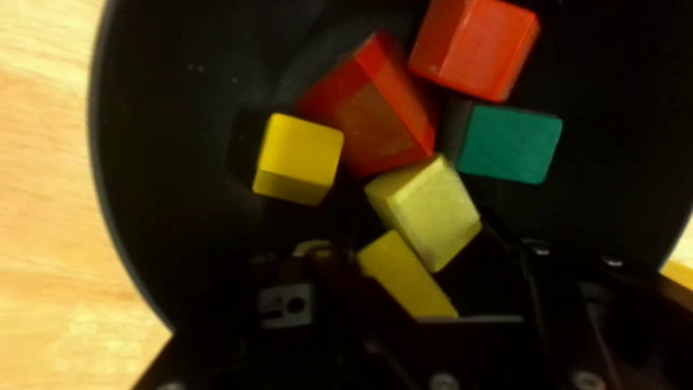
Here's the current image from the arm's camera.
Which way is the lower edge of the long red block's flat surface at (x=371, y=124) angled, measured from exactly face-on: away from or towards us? Away from us.
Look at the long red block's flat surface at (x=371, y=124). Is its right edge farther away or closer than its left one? Closer.
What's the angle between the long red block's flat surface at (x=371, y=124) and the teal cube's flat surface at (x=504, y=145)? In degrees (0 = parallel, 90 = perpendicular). 26°.
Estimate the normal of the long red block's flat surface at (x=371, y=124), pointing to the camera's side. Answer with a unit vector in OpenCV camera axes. (-0.34, 0.63, -0.70)
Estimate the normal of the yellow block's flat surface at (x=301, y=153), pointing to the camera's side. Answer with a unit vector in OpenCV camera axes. (0.24, 0.13, -0.96)
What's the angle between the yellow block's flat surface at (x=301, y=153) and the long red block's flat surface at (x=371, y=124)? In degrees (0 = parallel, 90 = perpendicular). 48°.
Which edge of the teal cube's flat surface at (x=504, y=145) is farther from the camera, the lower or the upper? The lower edge.
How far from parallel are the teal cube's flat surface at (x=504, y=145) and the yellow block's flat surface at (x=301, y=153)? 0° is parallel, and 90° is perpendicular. 23°.
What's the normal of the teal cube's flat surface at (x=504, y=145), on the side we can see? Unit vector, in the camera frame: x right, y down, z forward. (-0.09, 0.34, -0.93)
